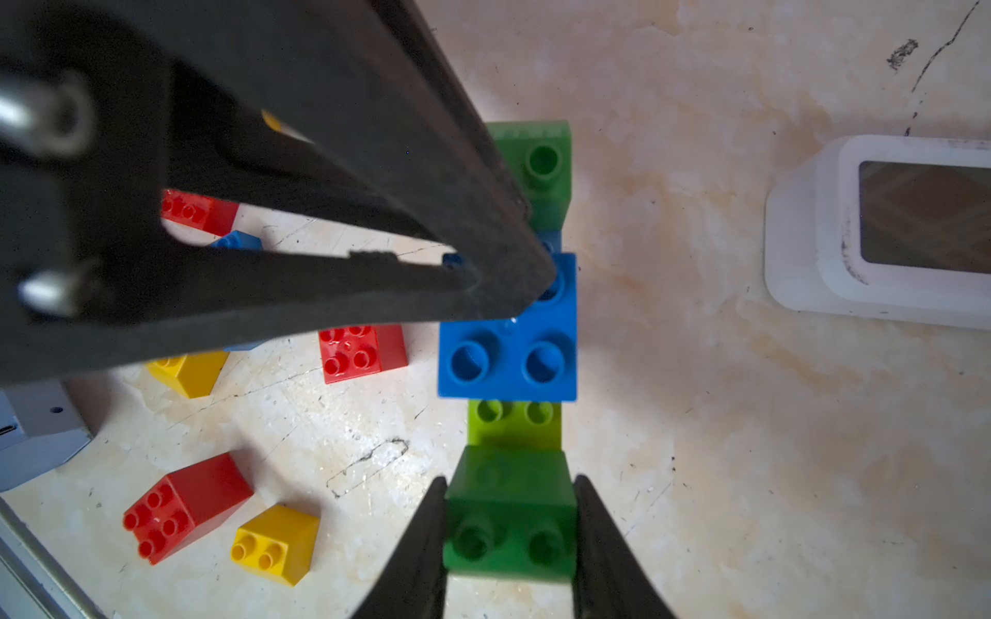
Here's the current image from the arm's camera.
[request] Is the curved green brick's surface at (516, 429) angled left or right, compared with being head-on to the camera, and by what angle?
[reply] 2° left
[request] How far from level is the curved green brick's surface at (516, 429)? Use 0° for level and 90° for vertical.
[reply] 7°
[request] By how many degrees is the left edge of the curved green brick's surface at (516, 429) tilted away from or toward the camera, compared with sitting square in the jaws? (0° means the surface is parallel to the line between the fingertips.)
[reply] 4° away
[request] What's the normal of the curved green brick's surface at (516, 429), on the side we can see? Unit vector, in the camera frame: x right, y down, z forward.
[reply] [-0.09, 0.04, -1.00]
